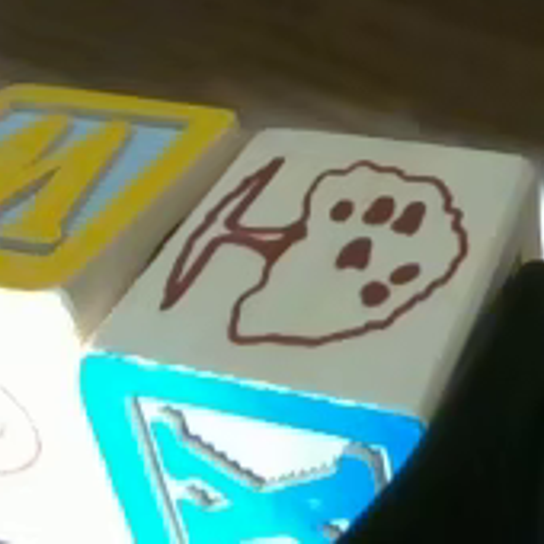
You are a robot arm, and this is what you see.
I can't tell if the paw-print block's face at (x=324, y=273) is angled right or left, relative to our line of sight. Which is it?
left

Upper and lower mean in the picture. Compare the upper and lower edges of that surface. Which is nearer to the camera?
lower

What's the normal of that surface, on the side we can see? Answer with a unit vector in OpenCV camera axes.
(-0.22, -0.69, -0.69)

